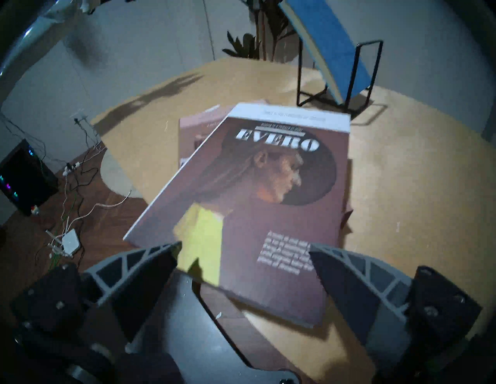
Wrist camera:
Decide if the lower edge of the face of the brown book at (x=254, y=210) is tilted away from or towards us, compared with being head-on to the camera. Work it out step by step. Normal (right, down, forward): [-0.11, -0.61, -0.78]
Result: Towards us
